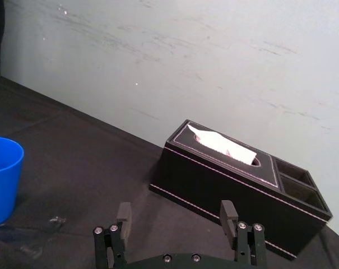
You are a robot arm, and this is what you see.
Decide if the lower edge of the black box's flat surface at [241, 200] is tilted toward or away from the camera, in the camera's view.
away
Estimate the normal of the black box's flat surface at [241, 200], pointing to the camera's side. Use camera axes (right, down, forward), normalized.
x=-0.32, y=0.32, z=-0.89
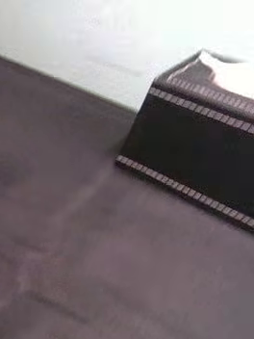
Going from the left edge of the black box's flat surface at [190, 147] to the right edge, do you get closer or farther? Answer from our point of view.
closer
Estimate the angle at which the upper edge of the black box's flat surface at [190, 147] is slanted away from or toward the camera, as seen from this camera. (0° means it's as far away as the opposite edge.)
toward by 20 degrees
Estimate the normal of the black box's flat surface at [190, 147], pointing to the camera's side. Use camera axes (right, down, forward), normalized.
x=-0.39, y=0.36, z=-0.85
